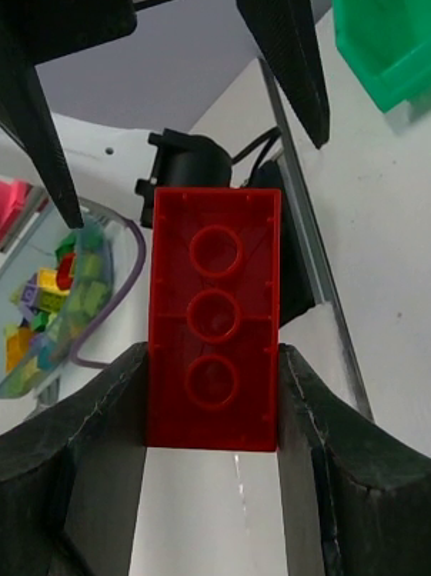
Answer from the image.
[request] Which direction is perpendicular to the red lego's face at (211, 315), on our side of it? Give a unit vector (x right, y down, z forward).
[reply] [-0.05, -0.14, -0.99]
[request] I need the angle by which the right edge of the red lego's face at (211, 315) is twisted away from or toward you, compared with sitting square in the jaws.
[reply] 0°
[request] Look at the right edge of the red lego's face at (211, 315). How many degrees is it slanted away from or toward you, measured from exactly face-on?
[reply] 3° toward
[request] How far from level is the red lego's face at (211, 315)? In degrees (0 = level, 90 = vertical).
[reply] 50°
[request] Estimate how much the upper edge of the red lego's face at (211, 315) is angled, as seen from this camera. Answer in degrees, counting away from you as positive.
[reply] 5
